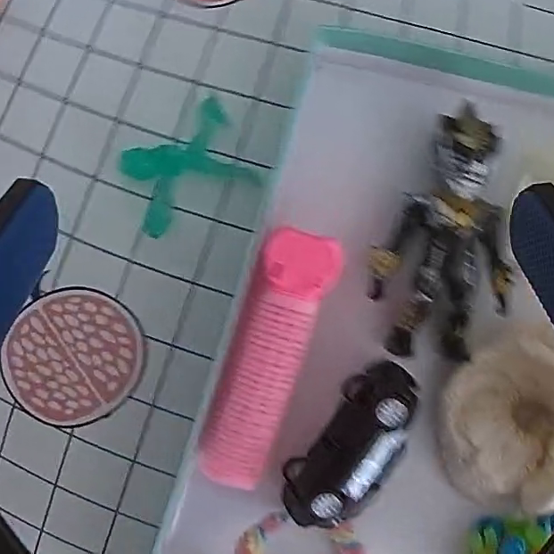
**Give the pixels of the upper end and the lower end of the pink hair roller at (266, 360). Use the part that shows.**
(308, 231) and (222, 484)

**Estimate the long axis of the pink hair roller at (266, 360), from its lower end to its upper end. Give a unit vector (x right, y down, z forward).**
x=0.30, y=-0.95, z=-0.02

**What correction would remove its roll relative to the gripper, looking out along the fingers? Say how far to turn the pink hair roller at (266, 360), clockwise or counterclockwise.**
Turn it 22° counterclockwise

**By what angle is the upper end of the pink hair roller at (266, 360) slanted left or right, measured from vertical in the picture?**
19° right

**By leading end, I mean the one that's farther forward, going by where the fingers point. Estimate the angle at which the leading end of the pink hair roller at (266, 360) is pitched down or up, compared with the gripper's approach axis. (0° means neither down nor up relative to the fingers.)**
50° up

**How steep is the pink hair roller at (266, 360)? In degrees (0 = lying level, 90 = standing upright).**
3°

